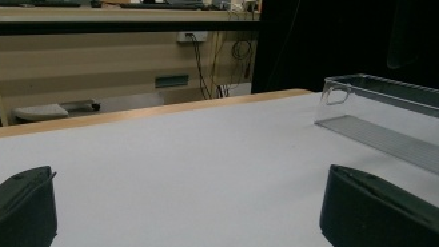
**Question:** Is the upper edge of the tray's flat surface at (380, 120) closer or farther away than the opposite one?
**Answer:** closer

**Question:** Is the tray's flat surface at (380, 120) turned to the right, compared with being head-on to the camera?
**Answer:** no

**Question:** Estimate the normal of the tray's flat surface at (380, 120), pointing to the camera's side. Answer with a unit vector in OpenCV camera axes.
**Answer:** x=-0.79, y=0.20, z=-0.58

